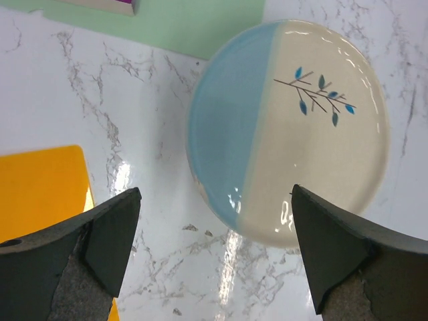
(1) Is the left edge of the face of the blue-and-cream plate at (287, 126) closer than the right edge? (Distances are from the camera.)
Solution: yep
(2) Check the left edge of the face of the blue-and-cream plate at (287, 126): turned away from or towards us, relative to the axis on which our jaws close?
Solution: towards
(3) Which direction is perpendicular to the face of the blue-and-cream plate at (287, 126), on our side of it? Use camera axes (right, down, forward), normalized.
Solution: [0.23, 0.05, -0.97]
